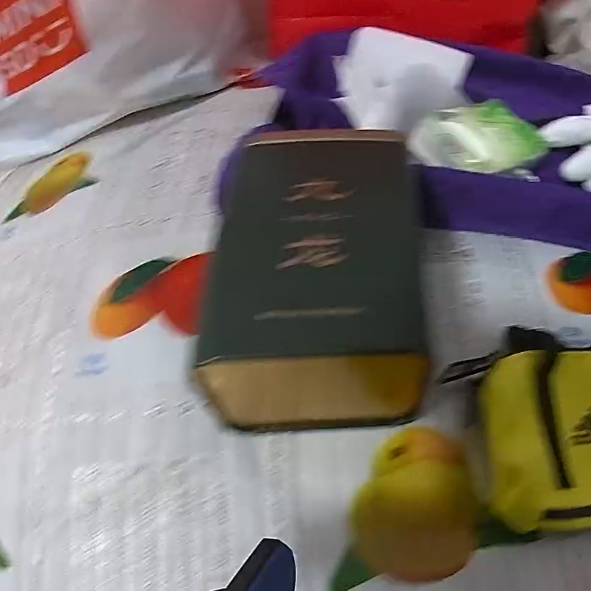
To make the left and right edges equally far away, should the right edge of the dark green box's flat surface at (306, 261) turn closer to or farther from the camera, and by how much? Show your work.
Normal (right, down, forward): (-0.10, -0.60, -0.80)
Result: turn it farther from the camera by 5 degrees
